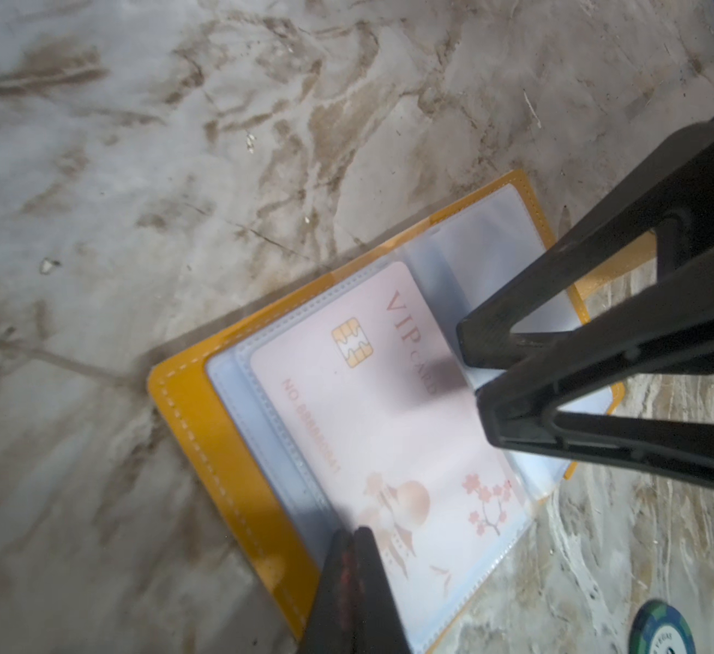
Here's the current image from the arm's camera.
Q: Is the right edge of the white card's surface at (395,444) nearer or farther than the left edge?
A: farther
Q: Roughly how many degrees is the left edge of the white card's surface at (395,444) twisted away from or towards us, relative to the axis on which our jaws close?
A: towards us by 23 deg
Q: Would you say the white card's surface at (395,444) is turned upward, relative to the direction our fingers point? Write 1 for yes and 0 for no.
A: 1
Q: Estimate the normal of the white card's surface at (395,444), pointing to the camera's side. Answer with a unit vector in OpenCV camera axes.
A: (0.41, -0.19, -0.89)
